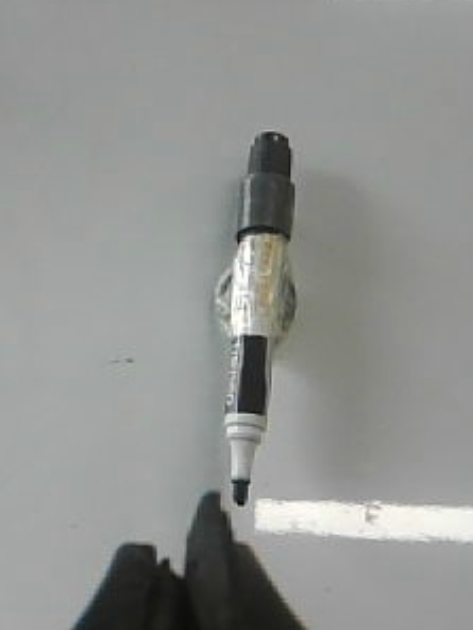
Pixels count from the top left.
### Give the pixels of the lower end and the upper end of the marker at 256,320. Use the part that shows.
238,503 and 274,132

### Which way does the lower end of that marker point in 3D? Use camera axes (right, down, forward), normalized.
x=-0.10, y=0.93, z=-0.35

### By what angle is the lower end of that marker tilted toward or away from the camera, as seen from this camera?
toward by 21 deg

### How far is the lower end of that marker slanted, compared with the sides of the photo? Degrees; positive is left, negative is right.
6

